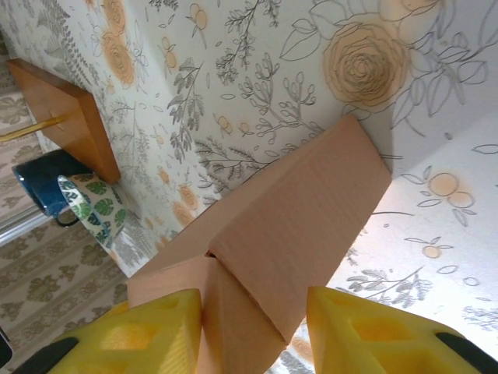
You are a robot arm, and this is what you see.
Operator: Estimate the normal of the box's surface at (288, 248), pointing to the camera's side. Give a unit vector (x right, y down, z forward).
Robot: (0.54, -0.23, -0.81)
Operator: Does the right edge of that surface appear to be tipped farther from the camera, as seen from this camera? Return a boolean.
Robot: True
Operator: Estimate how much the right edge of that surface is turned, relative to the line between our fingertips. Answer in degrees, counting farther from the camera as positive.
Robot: 33
